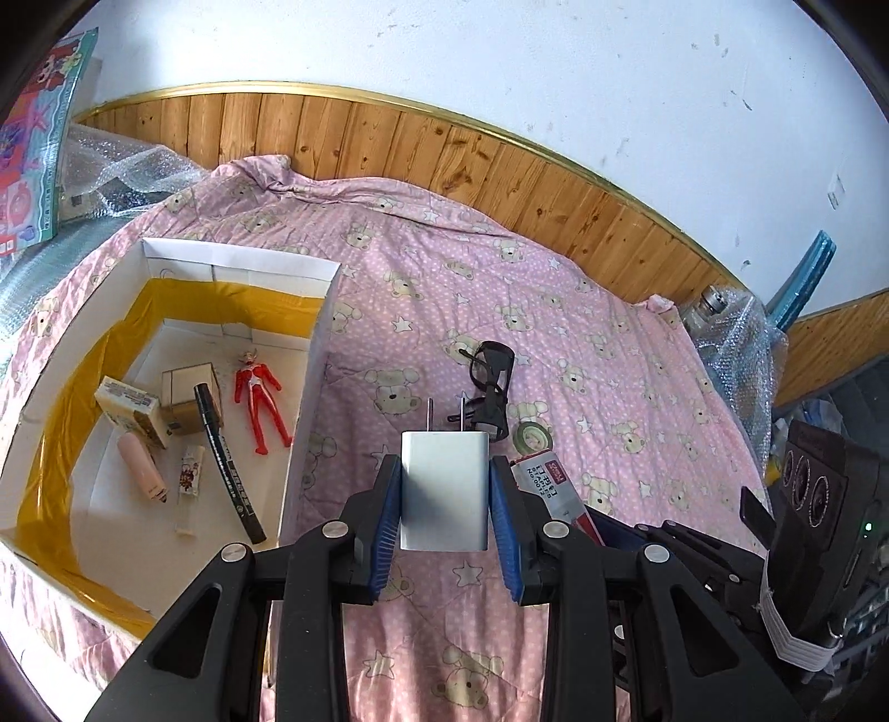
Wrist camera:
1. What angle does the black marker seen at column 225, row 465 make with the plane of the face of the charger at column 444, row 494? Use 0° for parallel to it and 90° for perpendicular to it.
8 degrees
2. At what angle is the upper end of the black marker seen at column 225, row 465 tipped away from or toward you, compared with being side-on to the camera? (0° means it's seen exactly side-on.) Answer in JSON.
{"direction": "away", "degrees": 4}
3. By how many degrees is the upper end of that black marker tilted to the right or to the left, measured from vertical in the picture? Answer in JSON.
{"direction": "left", "degrees": 21}
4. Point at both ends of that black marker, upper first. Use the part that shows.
column 199, row 384 and column 260, row 543
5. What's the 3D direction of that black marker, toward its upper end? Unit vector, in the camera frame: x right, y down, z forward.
[-0.40, -0.91, 0.11]
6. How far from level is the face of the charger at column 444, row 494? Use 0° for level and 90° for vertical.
35 degrees
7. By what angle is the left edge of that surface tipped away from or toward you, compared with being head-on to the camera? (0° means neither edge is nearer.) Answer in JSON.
{"direction": "away", "degrees": 3}
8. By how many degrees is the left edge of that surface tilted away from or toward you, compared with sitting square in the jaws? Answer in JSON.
{"direction": "away", "degrees": 4}
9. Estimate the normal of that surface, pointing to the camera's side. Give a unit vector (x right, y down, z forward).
[-0.06, -0.24, -0.97]
